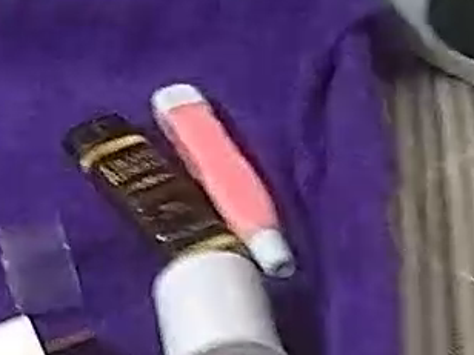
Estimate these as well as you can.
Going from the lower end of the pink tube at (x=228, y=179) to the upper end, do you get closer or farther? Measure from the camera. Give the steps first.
Ends: upper (x=166, y=85); lower (x=289, y=274)
Axis, lower to upper (right, down, forward): (-0.40, -0.61, 0.68)
Result: Farther
